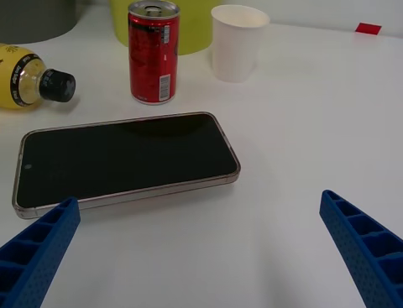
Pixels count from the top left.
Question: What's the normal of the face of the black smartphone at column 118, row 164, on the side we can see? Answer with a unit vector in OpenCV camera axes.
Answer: [0.06, -0.70, -0.71]

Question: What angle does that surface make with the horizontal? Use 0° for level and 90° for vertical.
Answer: 2 degrees

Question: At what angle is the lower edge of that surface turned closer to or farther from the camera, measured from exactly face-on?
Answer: 43 degrees closer to the camera

